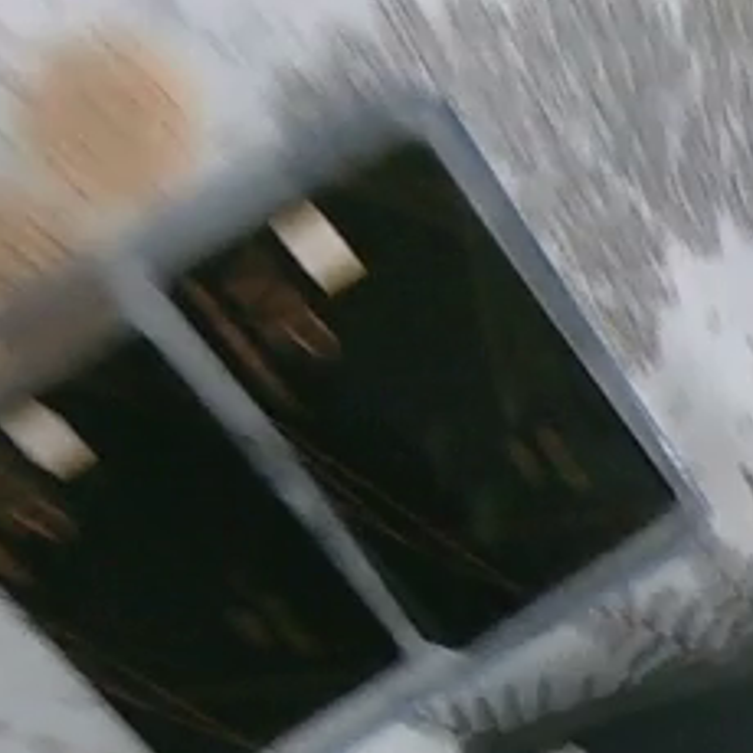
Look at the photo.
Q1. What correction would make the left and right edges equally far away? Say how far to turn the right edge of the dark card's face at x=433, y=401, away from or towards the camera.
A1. Turn it 5° away from the camera.

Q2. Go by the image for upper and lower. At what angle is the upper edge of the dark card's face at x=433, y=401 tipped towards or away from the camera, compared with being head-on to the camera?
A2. 1° away.

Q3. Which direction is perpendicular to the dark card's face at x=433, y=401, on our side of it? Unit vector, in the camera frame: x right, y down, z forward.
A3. (-0.13, -0.04, -0.99)

